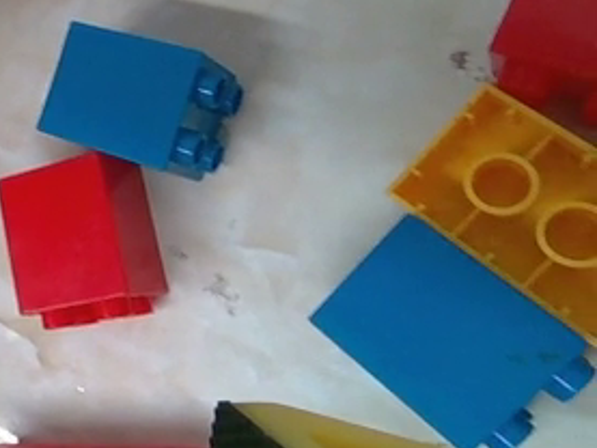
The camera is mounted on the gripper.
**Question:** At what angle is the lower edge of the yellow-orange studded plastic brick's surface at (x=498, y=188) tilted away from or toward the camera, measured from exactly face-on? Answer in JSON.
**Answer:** {"direction": "away", "degrees": 1}

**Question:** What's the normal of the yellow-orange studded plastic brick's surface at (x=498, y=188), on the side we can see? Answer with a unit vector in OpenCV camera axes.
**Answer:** (-0.15, 0.05, -0.99)

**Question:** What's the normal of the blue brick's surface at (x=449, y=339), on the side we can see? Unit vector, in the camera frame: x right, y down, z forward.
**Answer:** (-0.20, -0.03, -0.98)

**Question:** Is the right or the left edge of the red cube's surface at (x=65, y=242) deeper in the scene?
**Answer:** left

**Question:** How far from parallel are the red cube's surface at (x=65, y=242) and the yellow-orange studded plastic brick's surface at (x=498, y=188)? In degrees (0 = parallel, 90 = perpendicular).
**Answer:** 6 degrees

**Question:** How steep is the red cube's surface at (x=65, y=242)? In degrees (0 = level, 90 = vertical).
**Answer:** 1 degree

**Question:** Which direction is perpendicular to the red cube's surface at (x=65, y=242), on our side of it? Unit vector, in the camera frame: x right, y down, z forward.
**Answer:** (-0.19, -0.05, -0.98)

